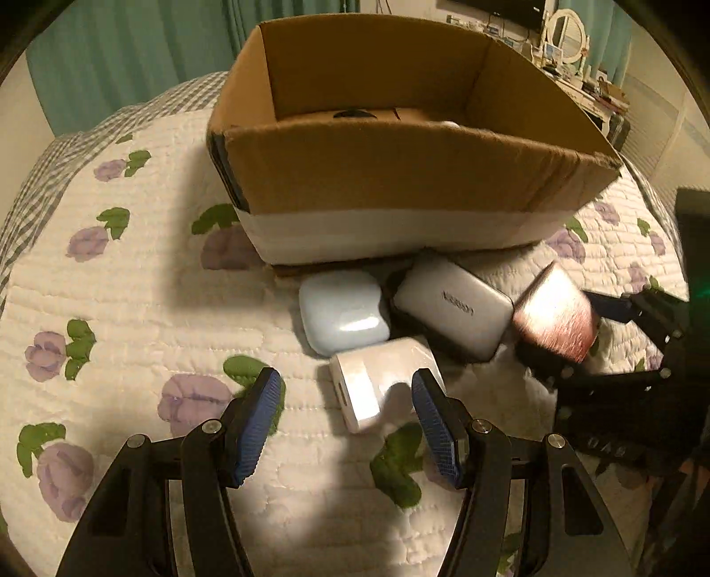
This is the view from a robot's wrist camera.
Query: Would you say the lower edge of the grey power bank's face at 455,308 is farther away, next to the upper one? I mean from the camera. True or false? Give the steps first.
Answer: Normal (right, down, forward): x=-0.03, y=-0.28, z=-0.96
Result: False
